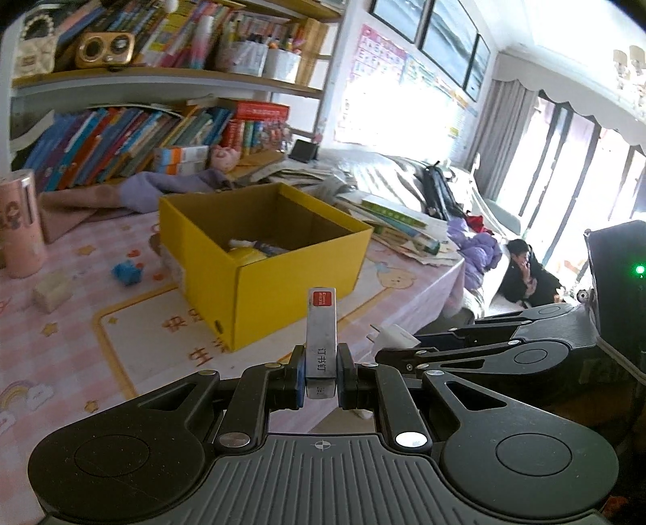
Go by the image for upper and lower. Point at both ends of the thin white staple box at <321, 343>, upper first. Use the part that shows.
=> <323, 287> and <319, 399>
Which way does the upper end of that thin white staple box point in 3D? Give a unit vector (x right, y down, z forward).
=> x=0.03, y=-0.68, z=0.74
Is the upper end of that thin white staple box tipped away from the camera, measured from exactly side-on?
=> yes
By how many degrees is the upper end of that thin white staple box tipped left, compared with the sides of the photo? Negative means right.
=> -2
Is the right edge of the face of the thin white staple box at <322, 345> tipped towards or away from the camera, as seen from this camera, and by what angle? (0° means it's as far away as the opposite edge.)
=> away by 1 degree
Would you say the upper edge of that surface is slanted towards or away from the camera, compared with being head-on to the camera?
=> away
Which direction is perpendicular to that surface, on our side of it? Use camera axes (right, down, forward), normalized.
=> x=0.01, y=-0.75, z=-0.66
